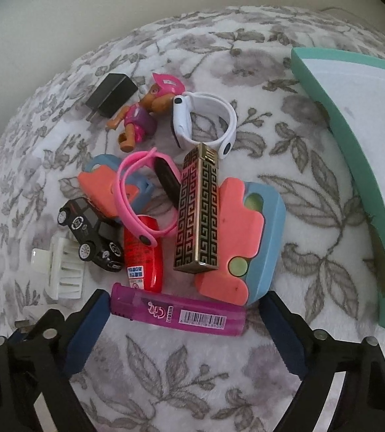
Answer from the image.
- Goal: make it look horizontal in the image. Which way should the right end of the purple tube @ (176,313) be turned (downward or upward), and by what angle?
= Turn it 11 deg upward
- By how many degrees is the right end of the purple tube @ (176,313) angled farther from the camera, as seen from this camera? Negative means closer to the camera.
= -1
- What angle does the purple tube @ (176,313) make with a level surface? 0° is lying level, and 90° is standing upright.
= 18 deg
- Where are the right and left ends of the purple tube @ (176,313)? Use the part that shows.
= (244,323) and (110,297)
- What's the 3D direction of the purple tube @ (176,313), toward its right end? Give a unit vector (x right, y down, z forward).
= x=0.98, y=0.17, z=-0.03
